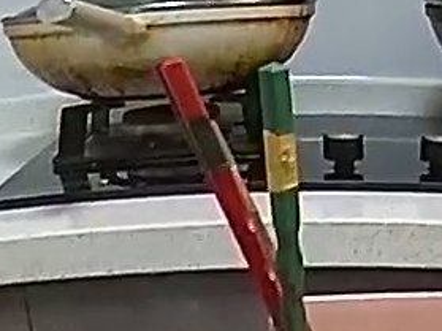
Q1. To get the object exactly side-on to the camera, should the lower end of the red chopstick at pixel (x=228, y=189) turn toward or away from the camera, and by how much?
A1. turn it 10 degrees toward the camera

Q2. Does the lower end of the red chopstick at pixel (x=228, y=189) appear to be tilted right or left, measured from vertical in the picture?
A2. right

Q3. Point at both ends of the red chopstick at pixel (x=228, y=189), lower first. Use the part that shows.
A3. (x=287, y=324) and (x=168, y=56)

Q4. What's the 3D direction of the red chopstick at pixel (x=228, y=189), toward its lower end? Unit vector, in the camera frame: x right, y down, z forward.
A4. x=0.39, y=0.91, z=0.14

